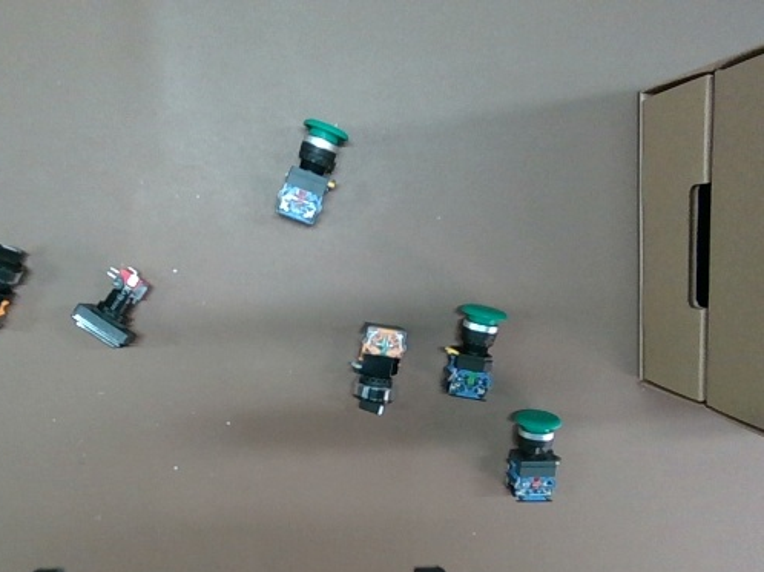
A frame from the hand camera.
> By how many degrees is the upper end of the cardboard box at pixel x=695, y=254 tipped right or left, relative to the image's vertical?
left by 2 deg
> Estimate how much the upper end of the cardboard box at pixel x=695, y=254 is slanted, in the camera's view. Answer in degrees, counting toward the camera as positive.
1
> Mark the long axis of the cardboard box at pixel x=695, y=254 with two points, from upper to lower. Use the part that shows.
x=688, y=69 and x=702, y=427
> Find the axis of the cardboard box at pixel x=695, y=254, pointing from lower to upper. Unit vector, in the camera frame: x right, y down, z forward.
x=-0.12, y=-0.99, z=0.00
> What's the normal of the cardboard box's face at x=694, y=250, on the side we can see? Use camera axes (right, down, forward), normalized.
x=-0.99, y=0.11, z=-0.12
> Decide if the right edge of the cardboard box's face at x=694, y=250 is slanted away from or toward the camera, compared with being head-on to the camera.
toward the camera
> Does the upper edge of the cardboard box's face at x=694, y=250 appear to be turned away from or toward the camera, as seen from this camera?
toward the camera
